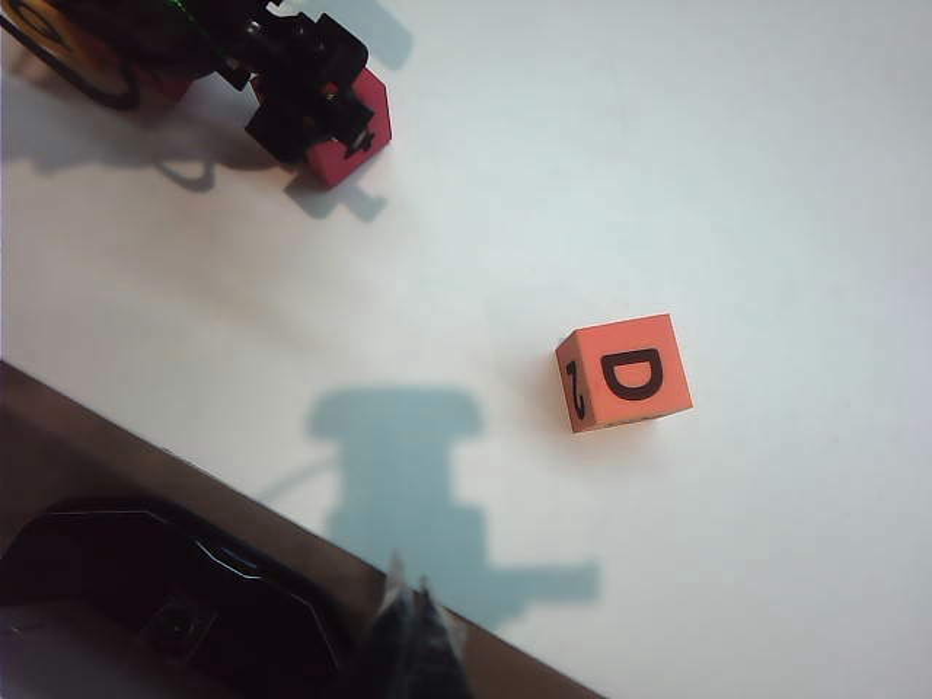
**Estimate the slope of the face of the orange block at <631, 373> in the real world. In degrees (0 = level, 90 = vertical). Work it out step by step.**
Normal (right, down, forward): x=0.06, y=-0.22, z=-0.97
Up: x=0.08, y=-0.20, z=-0.98
Result: 2°.

